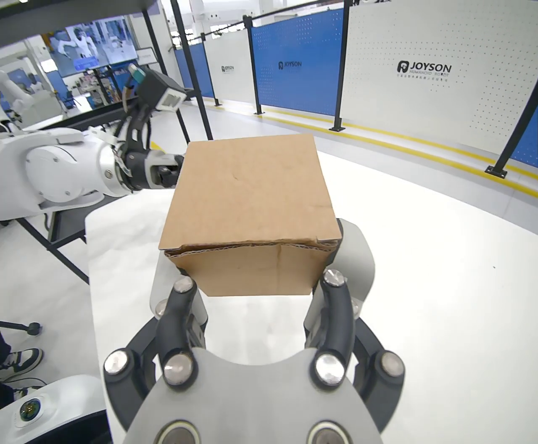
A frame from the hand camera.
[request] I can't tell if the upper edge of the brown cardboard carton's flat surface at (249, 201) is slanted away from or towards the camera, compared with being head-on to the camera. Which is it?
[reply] Away
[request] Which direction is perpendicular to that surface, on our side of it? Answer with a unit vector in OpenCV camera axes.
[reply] (-0.05, -0.53, -0.85)
